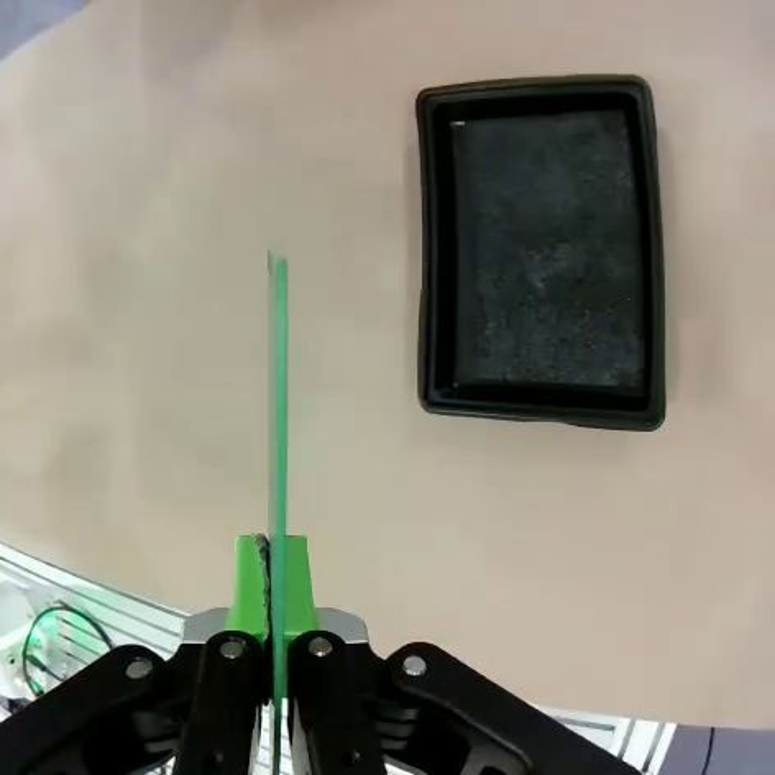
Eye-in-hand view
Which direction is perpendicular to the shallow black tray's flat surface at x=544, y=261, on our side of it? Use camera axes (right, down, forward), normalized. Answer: (-0.38, 0.03, -0.93)
